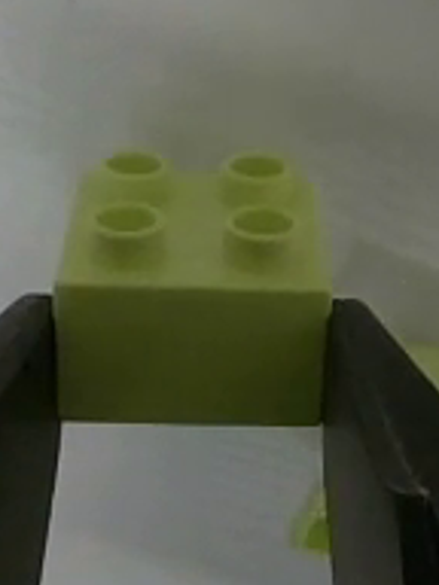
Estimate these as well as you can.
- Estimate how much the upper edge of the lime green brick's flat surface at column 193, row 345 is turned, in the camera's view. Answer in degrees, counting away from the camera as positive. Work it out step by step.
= Normal (right, down, forward): x=0.03, y=0.53, z=-0.84
Result: -35
